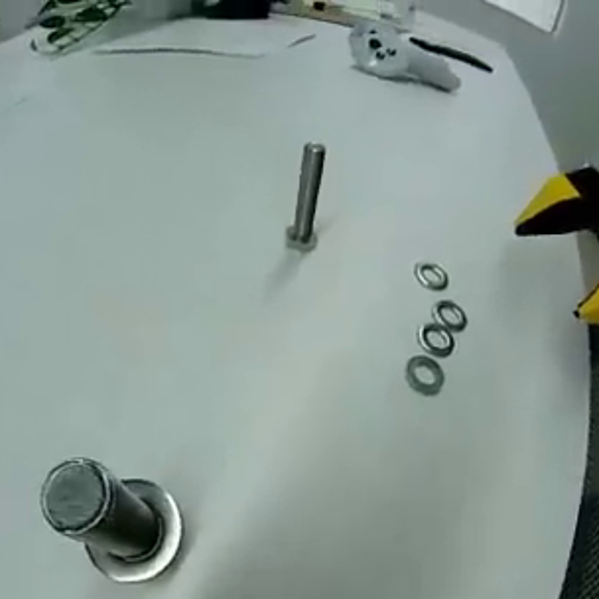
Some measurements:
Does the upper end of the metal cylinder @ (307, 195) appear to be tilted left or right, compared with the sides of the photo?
right
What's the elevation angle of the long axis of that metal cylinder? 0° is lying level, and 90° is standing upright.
89°
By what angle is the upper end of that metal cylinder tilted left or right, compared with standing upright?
right by 1°
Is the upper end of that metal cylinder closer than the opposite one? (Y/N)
Y
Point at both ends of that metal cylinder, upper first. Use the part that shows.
(316, 143) and (298, 248)
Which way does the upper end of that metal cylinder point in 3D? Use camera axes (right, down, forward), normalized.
x=0.15, y=-0.63, z=-0.76
